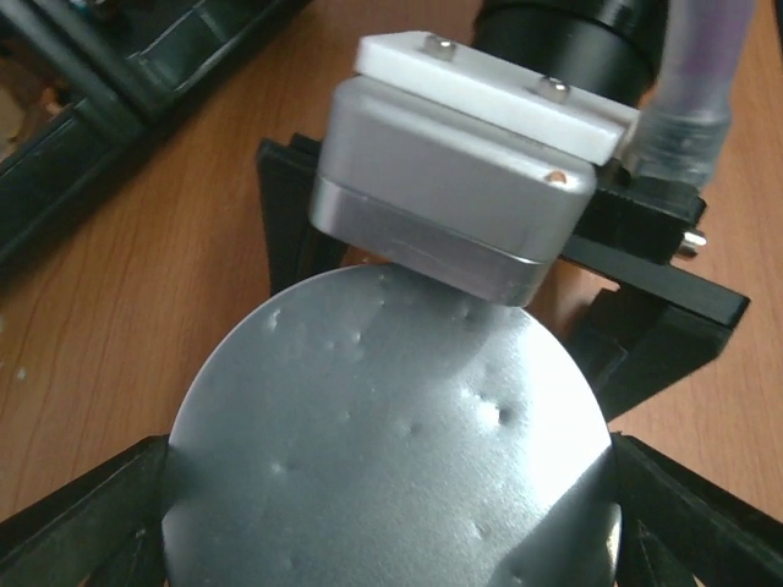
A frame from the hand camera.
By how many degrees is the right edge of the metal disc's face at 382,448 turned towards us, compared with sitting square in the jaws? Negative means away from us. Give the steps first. Normal (right, down, forward): (-0.01, -0.26, -0.97)
Line between the fingertips: (1.00, 0.00, 0.00)
Result: 1
